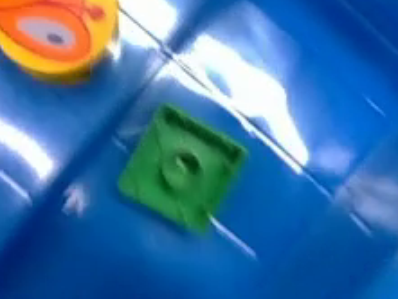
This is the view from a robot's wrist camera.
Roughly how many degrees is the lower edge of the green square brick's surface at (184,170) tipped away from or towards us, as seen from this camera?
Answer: Towards us by 1°.
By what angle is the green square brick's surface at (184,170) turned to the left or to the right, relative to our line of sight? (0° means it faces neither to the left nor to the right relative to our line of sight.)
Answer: To the right by 2°.
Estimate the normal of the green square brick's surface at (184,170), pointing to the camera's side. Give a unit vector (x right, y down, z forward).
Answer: x=0.05, y=-0.04, z=-1.00
